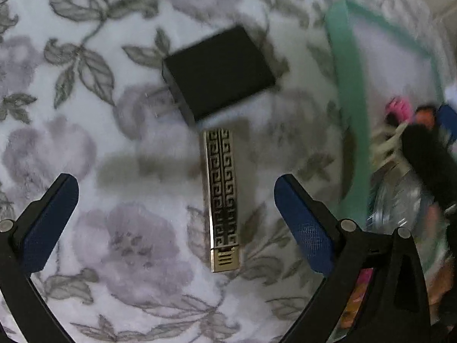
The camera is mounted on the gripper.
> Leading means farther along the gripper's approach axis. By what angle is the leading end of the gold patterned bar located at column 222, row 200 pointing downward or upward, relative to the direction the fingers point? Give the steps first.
Ends: upper column 216, row 128; lower column 225, row 271
Axis, lower to upper (right, down, forward): [-0.09, -0.99, -0.06]
Fingers: [-0.22, -0.51, 0.84]
Result: up by 62 deg
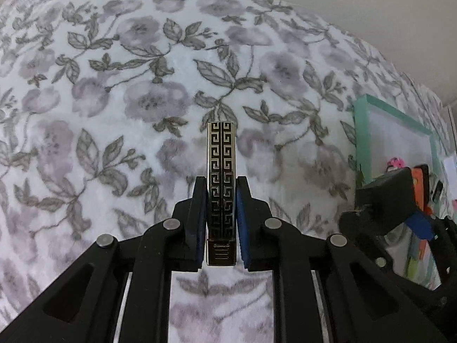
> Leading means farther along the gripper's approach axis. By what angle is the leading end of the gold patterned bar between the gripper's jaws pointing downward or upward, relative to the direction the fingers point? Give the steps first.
Ends: upper column 219, row 121; lower column 222, row 265
Axis, lower to upper (right, down, forward): [-0.03, -0.99, 0.15]
Fingers: [-0.06, -0.45, 0.89]
Result: up by 55 deg
